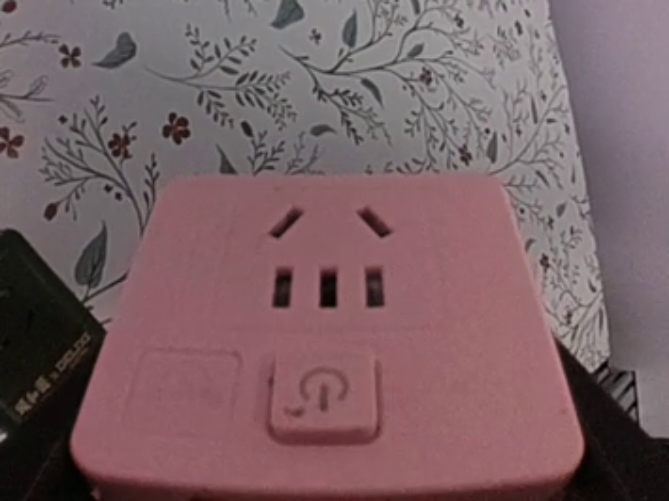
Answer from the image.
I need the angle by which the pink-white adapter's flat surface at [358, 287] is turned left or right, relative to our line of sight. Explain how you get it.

Normal (right, down, forward): (0.03, -0.69, -0.73)
Result: Right by 4°

